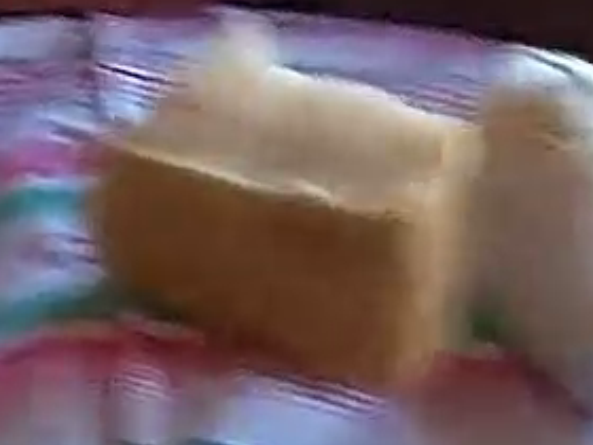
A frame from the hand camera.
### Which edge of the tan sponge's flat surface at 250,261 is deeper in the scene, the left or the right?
Left.

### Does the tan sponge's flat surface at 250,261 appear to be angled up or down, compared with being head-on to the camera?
Down.

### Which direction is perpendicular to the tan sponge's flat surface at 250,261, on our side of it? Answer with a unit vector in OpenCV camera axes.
[-0.39, 0.52, -0.76]

